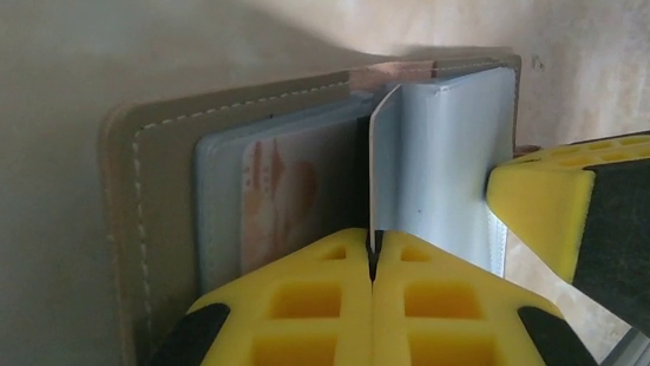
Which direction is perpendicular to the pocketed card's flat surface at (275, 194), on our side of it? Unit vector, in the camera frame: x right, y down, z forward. [0.68, 0.24, -0.69]
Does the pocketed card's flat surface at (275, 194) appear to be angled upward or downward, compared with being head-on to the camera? down
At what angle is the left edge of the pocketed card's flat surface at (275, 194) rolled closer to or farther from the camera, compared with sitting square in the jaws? 48° closer
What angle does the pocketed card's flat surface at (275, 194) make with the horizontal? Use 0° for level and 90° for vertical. 2°
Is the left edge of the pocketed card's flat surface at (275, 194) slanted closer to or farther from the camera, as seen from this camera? closer
